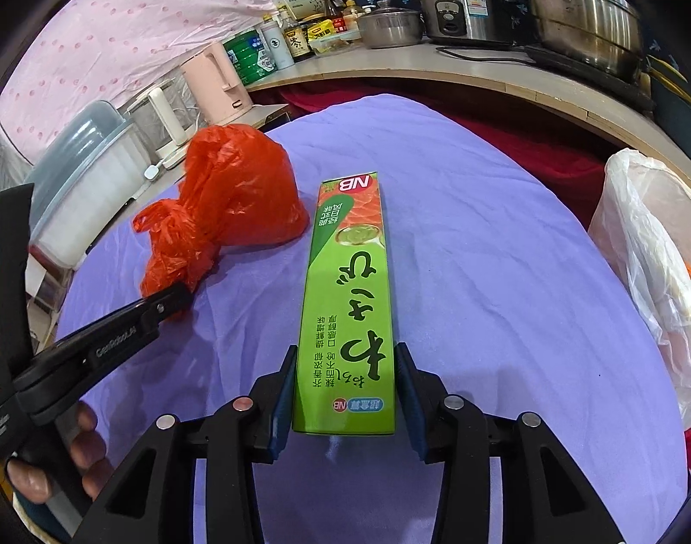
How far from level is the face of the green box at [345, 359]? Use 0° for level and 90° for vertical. 4°
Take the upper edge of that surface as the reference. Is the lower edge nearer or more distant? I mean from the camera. Nearer
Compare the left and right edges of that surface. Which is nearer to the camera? Right
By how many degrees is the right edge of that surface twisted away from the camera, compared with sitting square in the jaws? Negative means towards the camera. -10
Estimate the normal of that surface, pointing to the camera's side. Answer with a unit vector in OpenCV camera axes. (-0.17, -0.58, -0.80)
